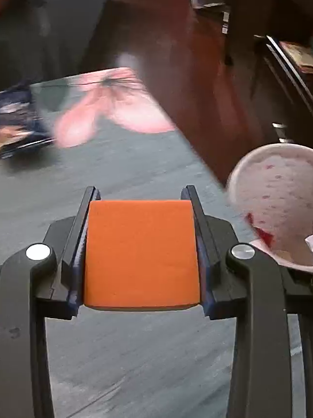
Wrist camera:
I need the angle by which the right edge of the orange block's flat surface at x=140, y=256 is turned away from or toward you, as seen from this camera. 0°
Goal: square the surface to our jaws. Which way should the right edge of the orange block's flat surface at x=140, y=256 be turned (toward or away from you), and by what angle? turn it away from me by 1°
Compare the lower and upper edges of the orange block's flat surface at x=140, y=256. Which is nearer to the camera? lower
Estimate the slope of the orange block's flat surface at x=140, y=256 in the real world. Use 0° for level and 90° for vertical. 3°
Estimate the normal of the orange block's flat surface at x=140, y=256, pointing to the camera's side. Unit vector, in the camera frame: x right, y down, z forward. [0.04, -0.50, -0.86]
